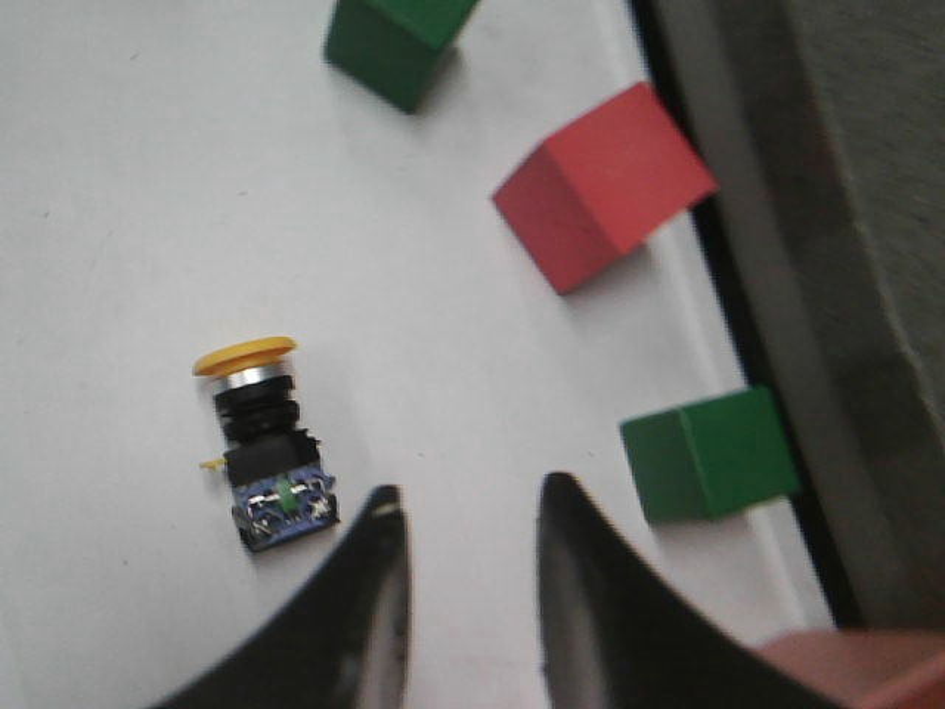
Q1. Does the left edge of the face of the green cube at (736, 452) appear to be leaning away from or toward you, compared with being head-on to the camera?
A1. Toward.

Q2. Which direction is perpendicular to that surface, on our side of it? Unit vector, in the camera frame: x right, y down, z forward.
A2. [0.30, -0.21, -0.93]

